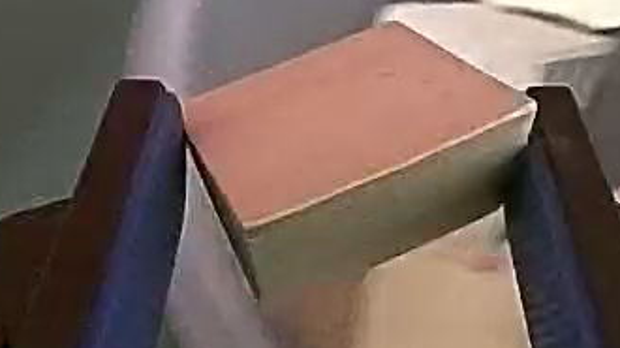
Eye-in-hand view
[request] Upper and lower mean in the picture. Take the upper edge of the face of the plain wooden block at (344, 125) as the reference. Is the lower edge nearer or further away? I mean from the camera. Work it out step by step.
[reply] Normal (right, down, forward): (-0.23, -0.74, -0.64)
Result: Nearer
